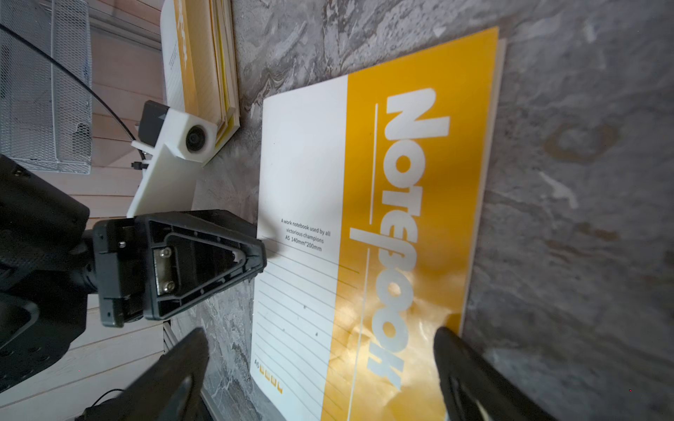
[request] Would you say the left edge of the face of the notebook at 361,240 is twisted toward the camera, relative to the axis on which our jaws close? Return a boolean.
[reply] False
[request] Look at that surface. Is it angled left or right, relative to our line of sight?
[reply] Left.
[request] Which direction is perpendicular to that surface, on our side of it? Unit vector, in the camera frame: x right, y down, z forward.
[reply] x=-0.69, y=0.03, z=-0.72
